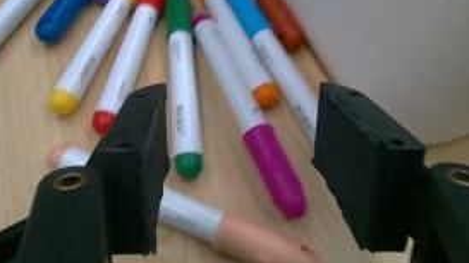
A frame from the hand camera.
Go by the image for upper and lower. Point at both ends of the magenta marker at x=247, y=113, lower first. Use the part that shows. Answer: x=299, y=217 and x=198, y=15
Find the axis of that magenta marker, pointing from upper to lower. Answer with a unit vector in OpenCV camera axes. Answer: (0.38, 0.82, -0.42)
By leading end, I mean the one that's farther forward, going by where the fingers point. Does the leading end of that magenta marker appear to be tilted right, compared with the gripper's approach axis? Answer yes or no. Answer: no
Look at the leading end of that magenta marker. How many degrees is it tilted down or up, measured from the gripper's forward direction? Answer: 37 deg up
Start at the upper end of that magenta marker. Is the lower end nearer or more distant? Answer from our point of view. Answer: nearer
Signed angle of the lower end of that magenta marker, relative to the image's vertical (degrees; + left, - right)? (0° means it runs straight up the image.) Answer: -27
